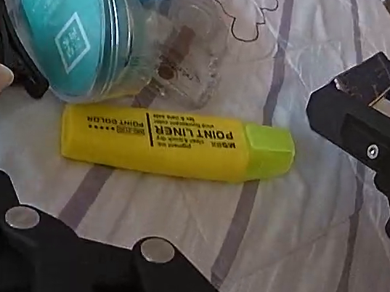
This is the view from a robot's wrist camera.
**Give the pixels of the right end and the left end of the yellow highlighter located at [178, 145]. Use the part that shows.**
[295, 153] and [58, 132]

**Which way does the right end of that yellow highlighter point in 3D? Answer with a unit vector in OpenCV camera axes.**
x=0.87, y=0.11, z=0.47

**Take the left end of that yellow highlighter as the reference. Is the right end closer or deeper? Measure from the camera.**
deeper

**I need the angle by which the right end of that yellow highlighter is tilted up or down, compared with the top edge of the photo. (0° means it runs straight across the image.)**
5 degrees down

